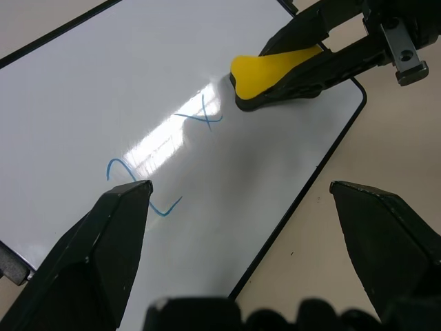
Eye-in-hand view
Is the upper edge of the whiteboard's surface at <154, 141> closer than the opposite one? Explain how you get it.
Normal (right, down, forward): [0.34, -0.24, -0.91]
Result: no
